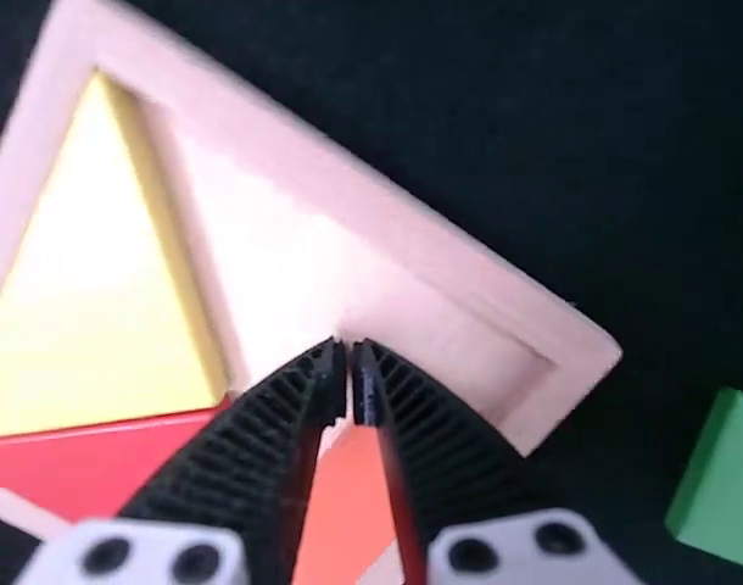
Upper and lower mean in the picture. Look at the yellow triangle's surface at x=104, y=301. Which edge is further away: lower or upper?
lower
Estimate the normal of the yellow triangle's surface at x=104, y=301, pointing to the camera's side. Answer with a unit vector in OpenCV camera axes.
(-0.03, 0.36, -0.93)
